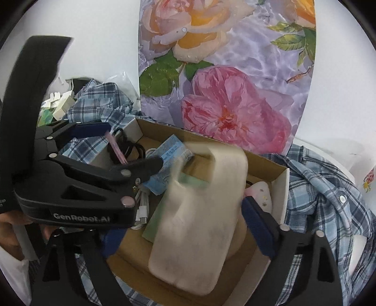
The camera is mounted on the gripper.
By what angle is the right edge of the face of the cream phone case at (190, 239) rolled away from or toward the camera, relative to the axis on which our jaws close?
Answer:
Toward by 15°.
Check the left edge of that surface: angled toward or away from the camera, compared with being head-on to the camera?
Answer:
Away.
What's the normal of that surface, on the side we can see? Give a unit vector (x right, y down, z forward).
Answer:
[-0.26, -0.51, -0.82]
